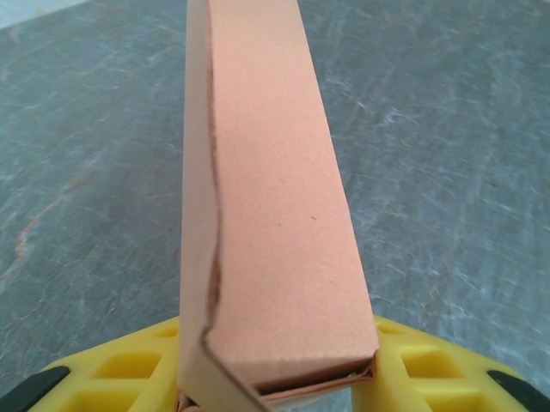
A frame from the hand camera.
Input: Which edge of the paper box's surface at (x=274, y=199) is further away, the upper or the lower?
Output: The upper edge.
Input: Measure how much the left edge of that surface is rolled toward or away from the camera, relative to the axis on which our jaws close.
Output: 14 degrees toward the camera.
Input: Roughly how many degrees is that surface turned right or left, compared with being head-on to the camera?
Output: 15 degrees right.
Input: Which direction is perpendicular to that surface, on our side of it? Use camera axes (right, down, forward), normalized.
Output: x=0.23, y=-0.51, z=-0.83
